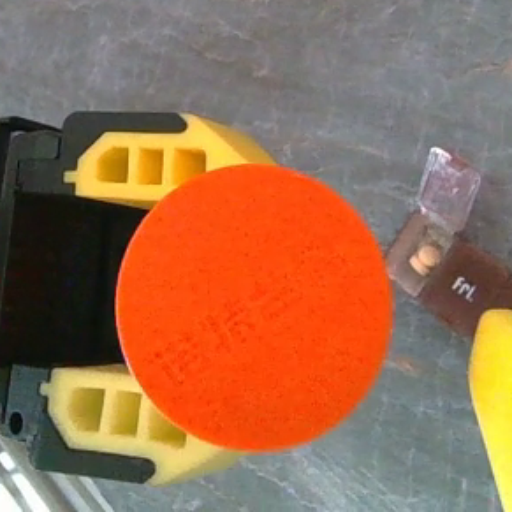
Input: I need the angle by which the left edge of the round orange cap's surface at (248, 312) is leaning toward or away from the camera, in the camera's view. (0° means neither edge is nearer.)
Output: 4 deg toward.
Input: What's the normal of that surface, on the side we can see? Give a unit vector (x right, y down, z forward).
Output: (0.07, -0.07, -0.99)
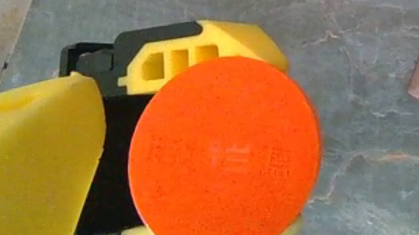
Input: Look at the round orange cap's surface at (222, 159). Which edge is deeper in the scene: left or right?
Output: Left.
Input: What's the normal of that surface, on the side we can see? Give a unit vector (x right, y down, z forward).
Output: (-0.16, -0.06, -0.98)
